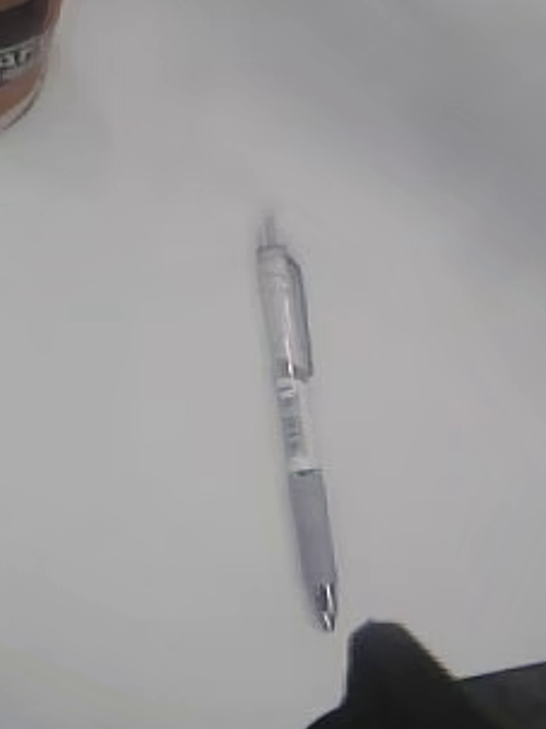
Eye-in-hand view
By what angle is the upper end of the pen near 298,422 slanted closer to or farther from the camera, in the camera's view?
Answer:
farther by 10 deg
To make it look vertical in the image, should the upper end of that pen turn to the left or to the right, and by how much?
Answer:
turn it right by 7 deg
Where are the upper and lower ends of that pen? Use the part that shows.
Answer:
273,216 and 324,630
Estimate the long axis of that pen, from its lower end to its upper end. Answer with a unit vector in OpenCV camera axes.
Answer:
[-0.12, -0.97, 0.21]
